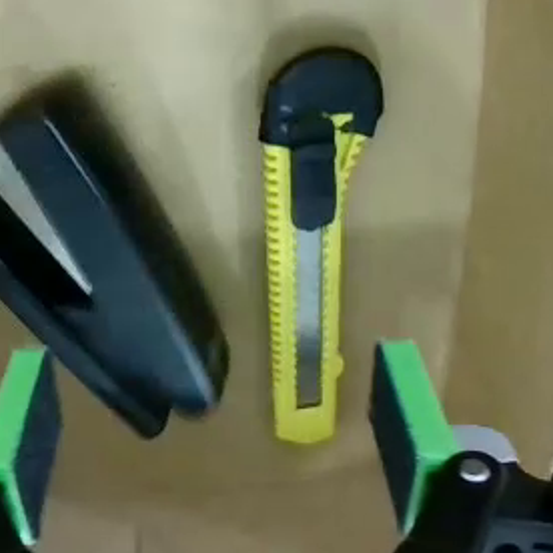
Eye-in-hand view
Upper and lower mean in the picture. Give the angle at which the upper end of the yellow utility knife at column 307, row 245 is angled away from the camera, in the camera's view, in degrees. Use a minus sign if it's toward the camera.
-34

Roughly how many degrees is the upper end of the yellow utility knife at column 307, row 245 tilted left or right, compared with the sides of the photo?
right by 1 degree

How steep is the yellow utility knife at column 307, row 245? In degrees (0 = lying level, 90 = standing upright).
5 degrees

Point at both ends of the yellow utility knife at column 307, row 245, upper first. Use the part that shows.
column 308, row 47 and column 301, row 442

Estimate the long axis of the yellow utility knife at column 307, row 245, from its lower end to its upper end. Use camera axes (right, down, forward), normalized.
x=-0.01, y=-0.83, z=-0.55

